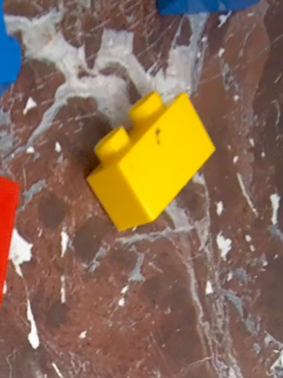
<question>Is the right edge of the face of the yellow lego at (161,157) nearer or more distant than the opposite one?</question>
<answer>More distant</answer>
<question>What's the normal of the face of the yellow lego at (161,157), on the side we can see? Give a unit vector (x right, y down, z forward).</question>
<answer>[0.66, -0.19, -0.73]</answer>
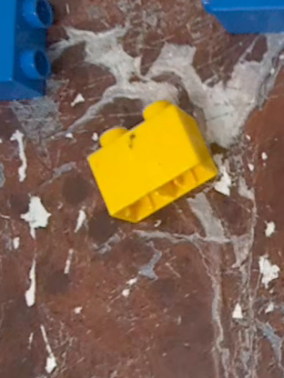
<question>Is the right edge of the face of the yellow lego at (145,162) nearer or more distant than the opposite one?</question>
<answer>Nearer</answer>
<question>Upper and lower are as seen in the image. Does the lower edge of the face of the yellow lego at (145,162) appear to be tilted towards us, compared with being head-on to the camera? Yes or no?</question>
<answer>Yes</answer>
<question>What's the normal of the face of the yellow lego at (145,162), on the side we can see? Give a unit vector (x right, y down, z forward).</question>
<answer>[-0.47, -0.16, -0.87]</answer>
